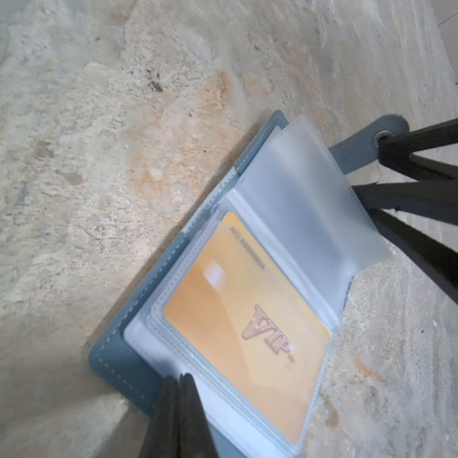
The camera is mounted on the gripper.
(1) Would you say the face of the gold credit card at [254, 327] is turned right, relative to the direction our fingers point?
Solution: yes
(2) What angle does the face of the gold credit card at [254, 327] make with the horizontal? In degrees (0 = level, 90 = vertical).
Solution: 2 degrees
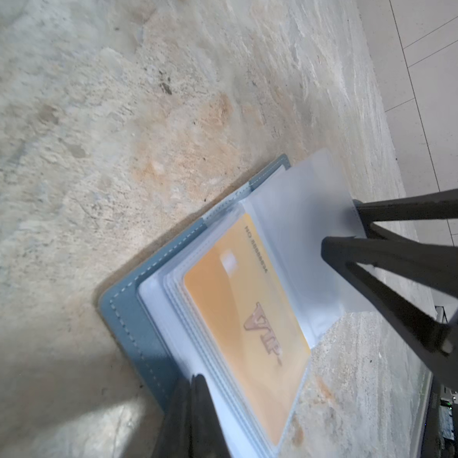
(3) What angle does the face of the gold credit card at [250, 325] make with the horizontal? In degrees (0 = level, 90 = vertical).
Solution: 1 degree
